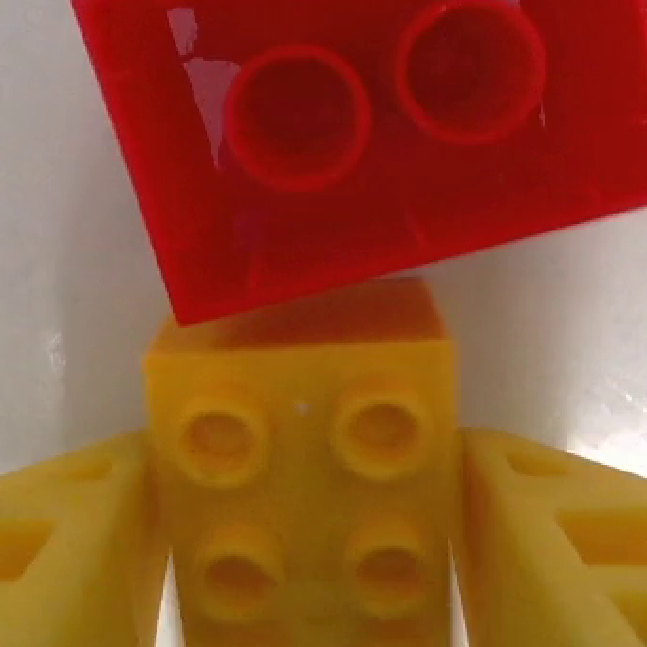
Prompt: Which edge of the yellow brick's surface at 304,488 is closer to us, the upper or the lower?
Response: Upper

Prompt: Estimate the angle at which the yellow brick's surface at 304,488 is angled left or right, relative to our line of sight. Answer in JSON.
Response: {"direction": "none", "degrees": 0}

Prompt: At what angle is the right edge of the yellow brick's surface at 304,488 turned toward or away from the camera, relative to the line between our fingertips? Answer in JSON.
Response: {"direction": "none", "degrees": 0}

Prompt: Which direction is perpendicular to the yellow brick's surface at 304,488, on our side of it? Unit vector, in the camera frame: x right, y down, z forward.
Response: x=0.02, y=0.35, z=-0.94

